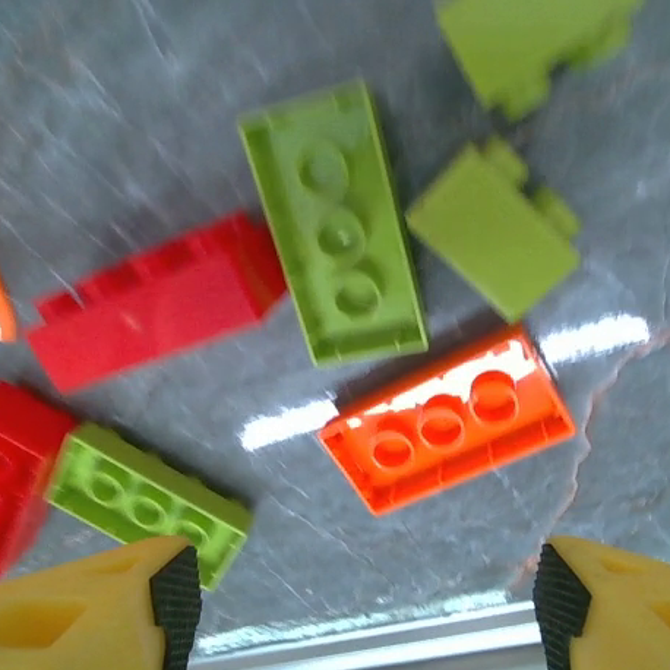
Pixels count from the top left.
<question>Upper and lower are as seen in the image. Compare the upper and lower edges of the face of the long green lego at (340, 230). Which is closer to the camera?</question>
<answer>upper</answer>
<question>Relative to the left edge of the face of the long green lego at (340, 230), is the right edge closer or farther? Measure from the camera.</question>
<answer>closer</answer>
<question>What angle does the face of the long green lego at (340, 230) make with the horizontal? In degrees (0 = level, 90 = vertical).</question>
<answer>1°</answer>
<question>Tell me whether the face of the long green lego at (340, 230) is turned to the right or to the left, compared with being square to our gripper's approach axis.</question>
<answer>left</answer>
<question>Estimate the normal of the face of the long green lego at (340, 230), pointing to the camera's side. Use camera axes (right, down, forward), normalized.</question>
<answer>x=-0.21, y=0.38, z=-0.90</answer>
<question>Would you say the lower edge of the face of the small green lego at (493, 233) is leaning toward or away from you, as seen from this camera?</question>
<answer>away</answer>
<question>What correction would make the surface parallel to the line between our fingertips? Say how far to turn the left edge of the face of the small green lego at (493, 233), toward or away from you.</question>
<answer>turn it toward me by 10°</answer>
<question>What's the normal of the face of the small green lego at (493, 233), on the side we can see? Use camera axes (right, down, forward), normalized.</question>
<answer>x=-0.22, y=0.39, z=-0.90</answer>
